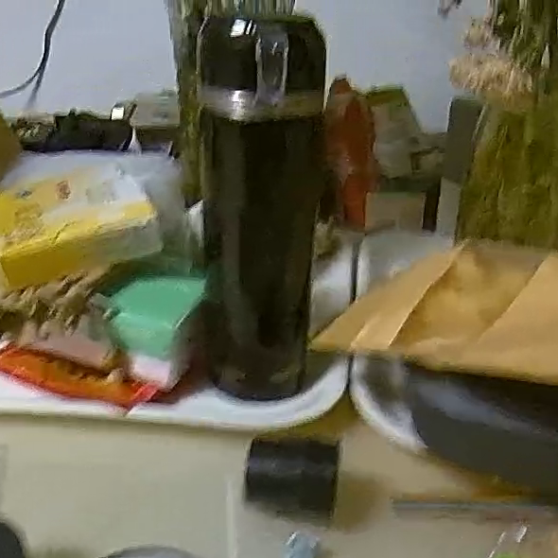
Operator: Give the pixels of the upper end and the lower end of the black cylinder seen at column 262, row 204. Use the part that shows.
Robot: column 269, row 14 and column 252, row 399
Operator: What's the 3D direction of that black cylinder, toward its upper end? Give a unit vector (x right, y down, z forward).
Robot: [0.07, -0.85, -0.52]
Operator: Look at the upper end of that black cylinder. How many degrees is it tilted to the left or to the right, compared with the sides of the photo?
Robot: To the right by 2 deg.
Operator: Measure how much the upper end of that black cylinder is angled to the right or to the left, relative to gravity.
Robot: To the right by 1 deg.
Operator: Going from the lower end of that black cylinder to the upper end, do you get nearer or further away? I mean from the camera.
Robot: Nearer.
